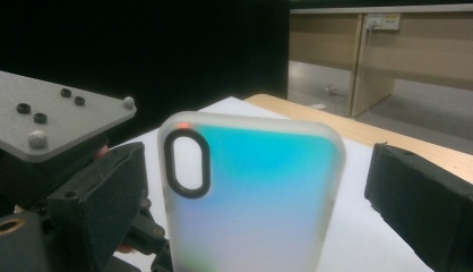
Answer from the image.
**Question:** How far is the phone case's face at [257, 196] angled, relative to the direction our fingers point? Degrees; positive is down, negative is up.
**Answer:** 7

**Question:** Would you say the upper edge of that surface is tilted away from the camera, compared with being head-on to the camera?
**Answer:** no

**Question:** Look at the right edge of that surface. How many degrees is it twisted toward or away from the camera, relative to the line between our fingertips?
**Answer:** 10 degrees toward

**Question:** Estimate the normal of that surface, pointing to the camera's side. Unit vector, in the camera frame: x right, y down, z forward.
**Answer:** x=-0.16, y=0.42, z=-0.89

